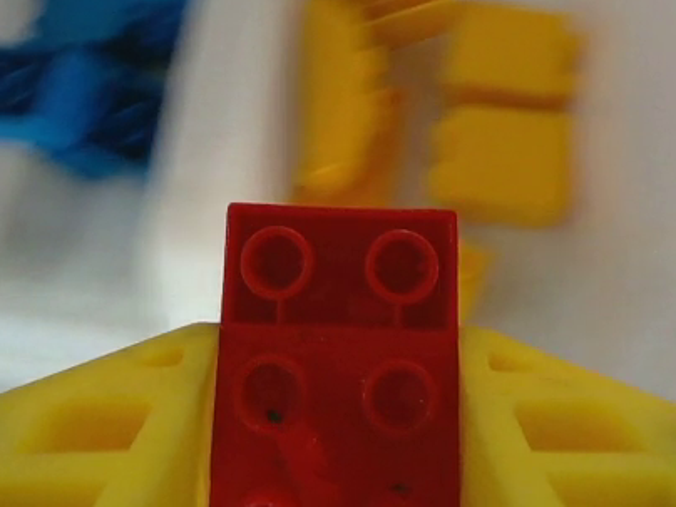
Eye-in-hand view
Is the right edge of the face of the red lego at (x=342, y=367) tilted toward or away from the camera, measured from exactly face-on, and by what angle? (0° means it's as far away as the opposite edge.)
toward by 3°

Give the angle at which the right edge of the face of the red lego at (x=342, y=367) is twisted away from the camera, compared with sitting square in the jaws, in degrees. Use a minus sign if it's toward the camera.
-3

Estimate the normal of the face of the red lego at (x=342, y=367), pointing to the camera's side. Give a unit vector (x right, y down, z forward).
x=-0.05, y=-0.01, z=-1.00

